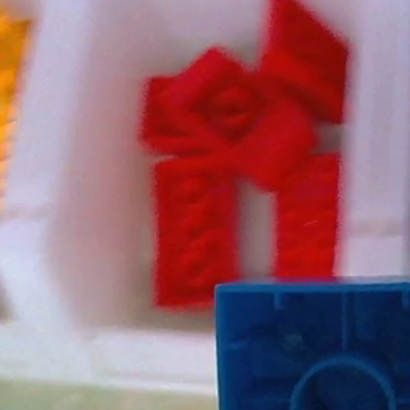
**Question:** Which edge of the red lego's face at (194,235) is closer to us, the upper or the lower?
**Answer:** lower

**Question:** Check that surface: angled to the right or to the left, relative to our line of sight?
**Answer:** left

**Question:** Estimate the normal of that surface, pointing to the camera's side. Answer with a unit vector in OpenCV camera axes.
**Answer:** (-0.26, -0.29, -0.92)

